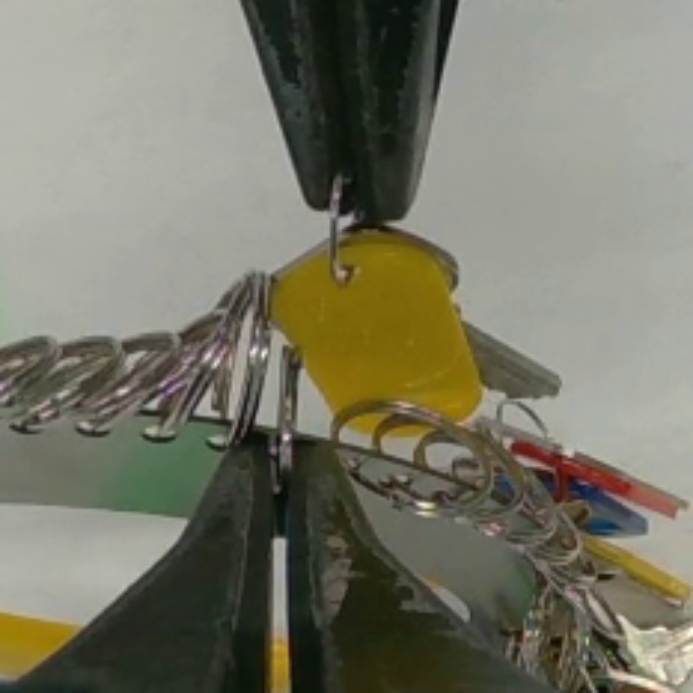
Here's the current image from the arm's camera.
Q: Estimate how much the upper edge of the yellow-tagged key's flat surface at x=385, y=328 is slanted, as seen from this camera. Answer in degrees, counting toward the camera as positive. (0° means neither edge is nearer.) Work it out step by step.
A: Normal (right, down, forward): (0.07, 0.72, -0.69)
Result: 46
